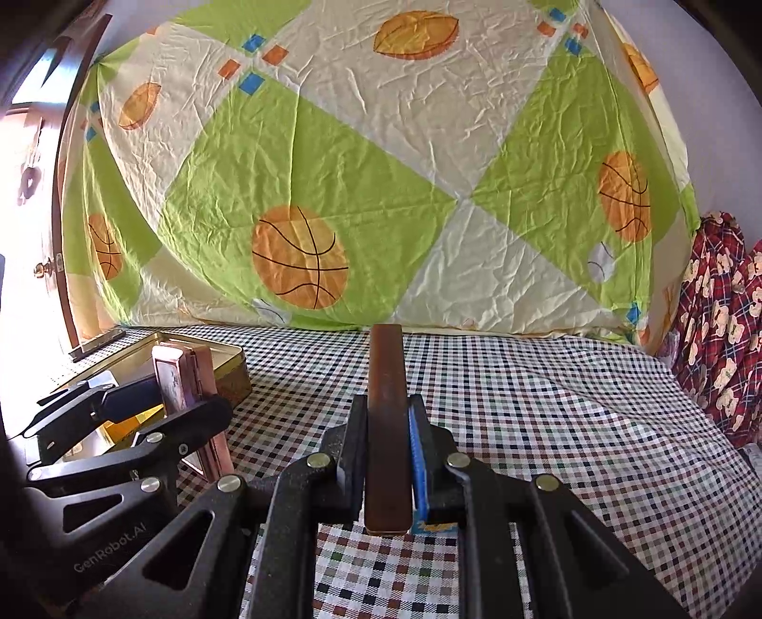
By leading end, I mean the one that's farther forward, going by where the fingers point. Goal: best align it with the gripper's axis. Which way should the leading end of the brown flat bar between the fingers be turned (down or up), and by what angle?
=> Turn it 25° down
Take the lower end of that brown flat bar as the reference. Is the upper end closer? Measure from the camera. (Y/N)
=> N
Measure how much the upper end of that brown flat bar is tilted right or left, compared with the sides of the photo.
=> 1° left
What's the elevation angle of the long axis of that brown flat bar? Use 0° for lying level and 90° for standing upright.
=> 18°
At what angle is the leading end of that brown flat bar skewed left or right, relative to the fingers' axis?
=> 0°
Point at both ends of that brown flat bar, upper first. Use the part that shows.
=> (x=387, y=324) and (x=390, y=535)
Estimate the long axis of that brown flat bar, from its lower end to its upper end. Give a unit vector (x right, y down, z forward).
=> (0.00, -0.59, 0.81)
